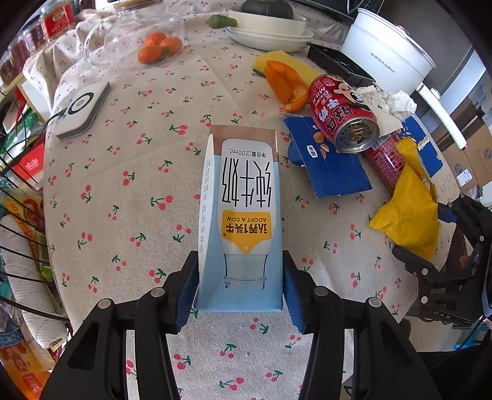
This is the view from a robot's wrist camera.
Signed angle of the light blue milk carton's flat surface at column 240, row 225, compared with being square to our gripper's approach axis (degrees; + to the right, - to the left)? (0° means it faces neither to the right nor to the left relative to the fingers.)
6
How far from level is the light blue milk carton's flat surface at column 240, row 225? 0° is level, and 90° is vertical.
3 degrees
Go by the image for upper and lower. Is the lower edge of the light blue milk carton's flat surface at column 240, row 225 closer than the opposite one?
Yes
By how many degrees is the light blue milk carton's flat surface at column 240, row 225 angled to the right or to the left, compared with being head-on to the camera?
Right by 6 degrees
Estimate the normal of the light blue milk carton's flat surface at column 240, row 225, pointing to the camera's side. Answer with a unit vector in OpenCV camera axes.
[0.13, -0.34, -0.93]
